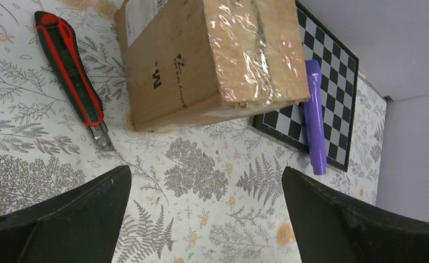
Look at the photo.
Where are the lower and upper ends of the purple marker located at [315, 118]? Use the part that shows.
[317, 174] and [312, 59]
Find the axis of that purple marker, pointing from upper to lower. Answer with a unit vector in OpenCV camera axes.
(0.10, 0.99, 0.10)
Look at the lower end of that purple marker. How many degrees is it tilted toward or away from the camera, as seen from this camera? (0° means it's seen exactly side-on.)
Away from the camera by 5 degrees.
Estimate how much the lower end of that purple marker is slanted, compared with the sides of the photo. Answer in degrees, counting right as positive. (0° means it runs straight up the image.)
3
